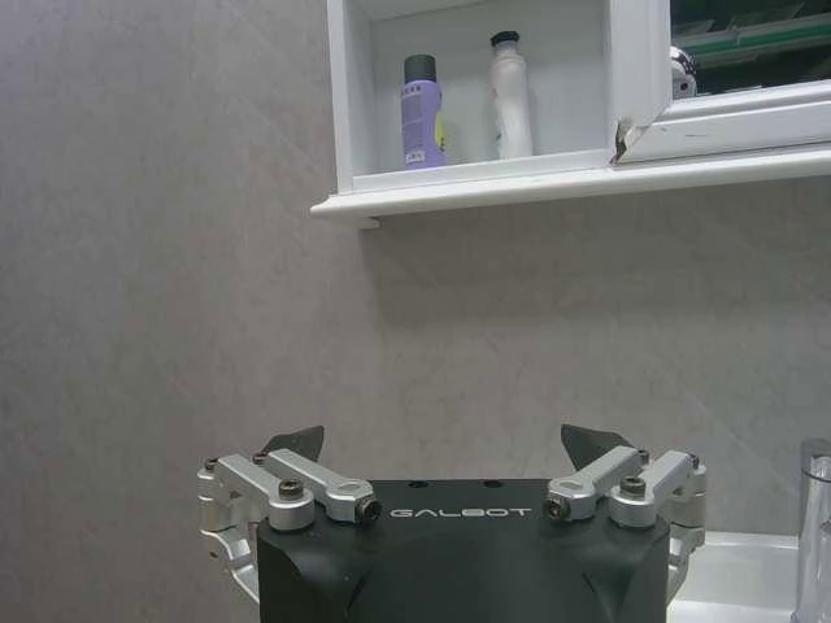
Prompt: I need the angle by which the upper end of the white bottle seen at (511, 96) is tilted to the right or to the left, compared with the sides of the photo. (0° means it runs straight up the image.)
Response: 6° left

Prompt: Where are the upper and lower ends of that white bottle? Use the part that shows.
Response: (504, 31) and (516, 157)

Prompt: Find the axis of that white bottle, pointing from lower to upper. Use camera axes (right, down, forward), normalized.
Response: (-0.10, -1.00, 0.00)

